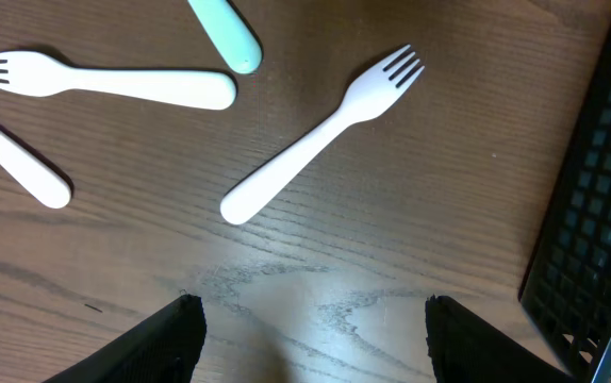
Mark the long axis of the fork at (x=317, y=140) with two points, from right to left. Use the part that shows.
(x=418, y=56) and (x=224, y=217)
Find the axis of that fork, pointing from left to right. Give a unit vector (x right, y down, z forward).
(0.76, -0.61, -0.23)
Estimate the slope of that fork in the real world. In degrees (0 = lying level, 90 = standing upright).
3 deg
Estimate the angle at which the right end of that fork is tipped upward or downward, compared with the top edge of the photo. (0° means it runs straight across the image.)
up by 40 deg
